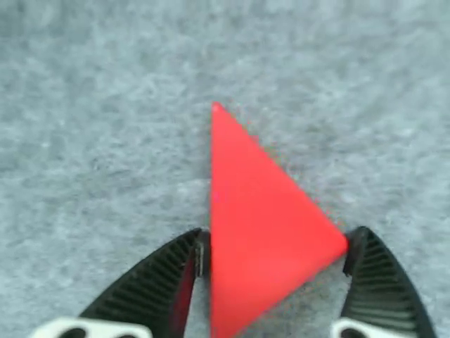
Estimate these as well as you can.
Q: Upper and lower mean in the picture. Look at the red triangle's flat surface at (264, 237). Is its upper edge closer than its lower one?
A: yes
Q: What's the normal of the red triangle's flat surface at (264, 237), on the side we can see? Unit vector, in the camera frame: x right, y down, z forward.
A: [-0.04, 0.21, -0.98]
